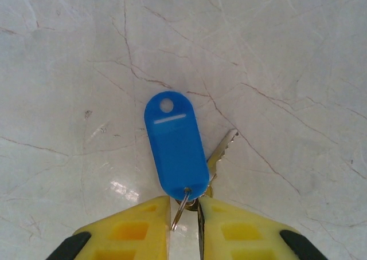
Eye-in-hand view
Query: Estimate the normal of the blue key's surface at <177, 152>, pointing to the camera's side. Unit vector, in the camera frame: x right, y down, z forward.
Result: (-0.03, 0.03, -1.00)
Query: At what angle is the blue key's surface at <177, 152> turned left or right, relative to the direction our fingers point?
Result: Left by 2°.
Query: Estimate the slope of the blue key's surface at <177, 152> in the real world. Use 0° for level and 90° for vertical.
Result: 6°.
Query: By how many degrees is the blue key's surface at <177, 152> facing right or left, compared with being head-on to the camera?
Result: Left by 3°.
